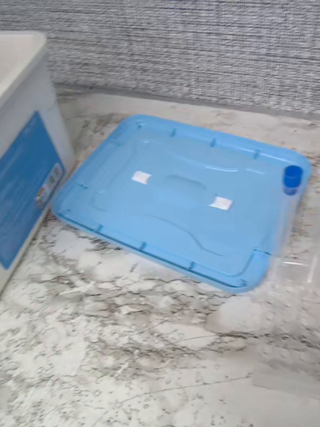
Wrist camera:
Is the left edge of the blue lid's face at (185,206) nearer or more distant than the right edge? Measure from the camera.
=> More distant.
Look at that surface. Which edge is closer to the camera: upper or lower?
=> The lower edge.
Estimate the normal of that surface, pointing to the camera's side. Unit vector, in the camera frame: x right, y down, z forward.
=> [-0.18, -0.68, -0.71]
